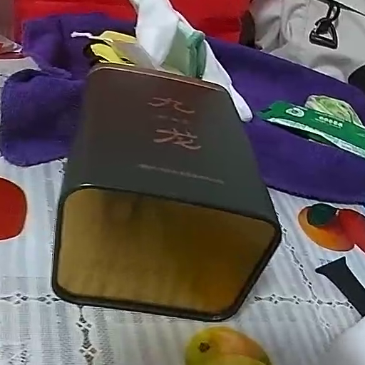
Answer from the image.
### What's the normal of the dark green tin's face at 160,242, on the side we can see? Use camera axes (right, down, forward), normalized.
[0.06, 0.58, -0.81]

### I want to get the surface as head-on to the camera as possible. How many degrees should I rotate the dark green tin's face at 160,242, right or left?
turn it left by 2 deg

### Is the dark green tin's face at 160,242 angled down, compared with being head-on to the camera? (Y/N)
Y

